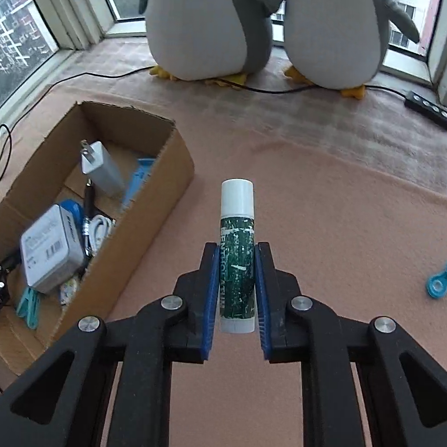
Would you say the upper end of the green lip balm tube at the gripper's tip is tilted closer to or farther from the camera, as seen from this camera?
Farther.
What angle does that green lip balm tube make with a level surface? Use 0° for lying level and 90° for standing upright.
6°.
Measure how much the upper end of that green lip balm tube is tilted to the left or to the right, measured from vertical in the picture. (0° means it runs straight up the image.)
0°.
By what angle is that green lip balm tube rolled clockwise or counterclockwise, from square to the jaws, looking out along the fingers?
0°.
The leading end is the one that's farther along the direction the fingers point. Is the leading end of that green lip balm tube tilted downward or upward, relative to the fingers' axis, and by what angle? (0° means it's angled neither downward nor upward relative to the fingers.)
49° up.
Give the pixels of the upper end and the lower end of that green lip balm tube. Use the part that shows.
(237, 178) and (237, 333)
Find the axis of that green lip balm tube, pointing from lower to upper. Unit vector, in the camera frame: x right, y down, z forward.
[0.03, -0.95, 0.30]
